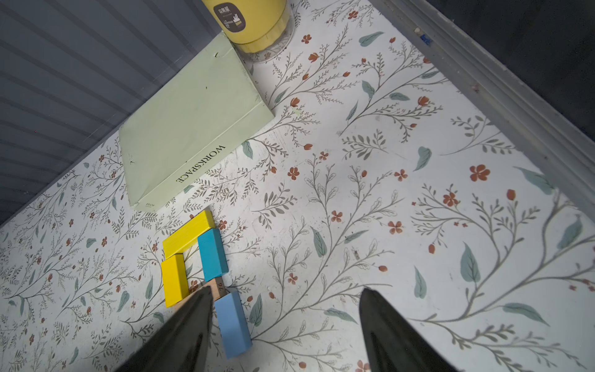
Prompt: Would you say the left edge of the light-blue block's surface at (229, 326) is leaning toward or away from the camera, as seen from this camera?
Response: away from the camera

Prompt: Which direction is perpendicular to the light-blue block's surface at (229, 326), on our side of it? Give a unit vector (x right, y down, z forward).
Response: (-0.32, -0.24, -0.92)

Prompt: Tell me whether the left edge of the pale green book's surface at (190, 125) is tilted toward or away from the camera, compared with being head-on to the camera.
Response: away from the camera

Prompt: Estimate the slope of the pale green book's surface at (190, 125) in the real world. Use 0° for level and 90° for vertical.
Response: 1°

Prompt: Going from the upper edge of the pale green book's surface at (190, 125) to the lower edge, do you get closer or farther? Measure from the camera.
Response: closer

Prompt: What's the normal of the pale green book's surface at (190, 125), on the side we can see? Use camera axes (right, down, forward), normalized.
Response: (-0.33, -0.24, -0.91)

